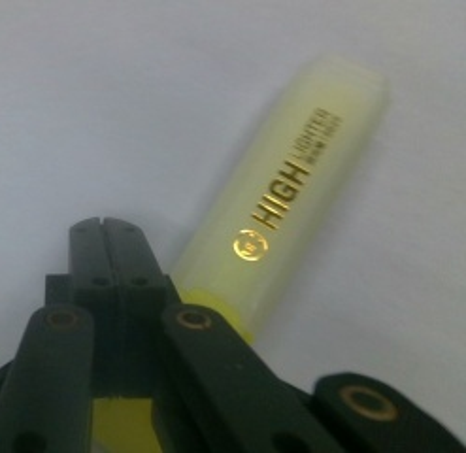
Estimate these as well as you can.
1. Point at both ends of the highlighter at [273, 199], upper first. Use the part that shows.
[356, 62] and [204, 314]
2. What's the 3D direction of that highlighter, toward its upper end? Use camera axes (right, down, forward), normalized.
(0.46, -0.81, 0.36)
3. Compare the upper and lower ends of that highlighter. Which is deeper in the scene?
upper
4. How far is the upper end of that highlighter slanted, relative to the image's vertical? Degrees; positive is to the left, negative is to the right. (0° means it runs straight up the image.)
-31
